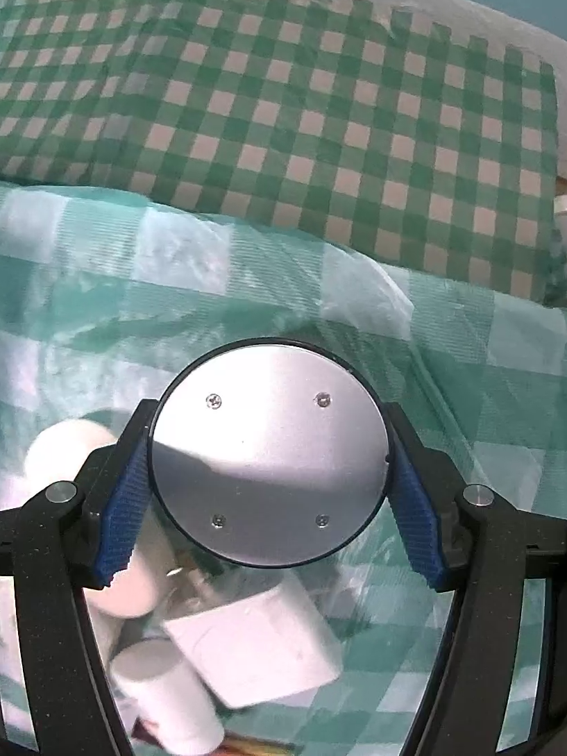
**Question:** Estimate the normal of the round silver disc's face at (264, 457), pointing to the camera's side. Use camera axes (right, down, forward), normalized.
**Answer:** [0.02, 0.05, -1.00]

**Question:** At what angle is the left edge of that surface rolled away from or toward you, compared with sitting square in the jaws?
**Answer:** 1° away

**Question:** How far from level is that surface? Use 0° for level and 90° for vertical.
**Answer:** 2°

